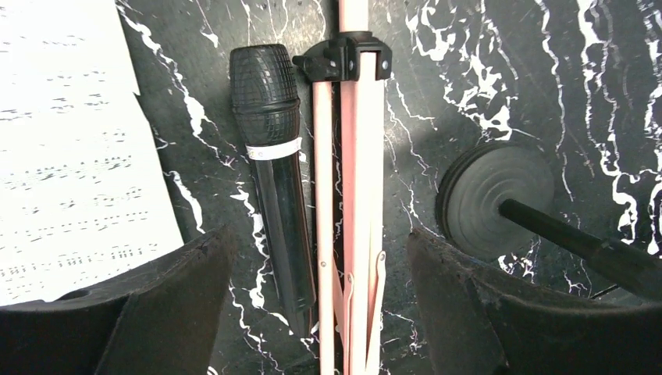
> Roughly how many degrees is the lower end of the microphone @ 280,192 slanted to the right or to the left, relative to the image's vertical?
9° right.
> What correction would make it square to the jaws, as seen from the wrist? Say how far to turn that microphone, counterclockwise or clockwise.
Turn it 7° CW.
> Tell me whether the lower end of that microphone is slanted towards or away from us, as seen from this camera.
Away.
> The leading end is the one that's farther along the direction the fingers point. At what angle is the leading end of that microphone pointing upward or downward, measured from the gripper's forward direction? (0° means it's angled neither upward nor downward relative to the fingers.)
62° up.
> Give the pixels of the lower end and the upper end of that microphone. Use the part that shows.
304,337 and 257,45
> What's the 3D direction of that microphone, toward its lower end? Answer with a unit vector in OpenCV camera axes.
(0.09, 0.93, 0.37)
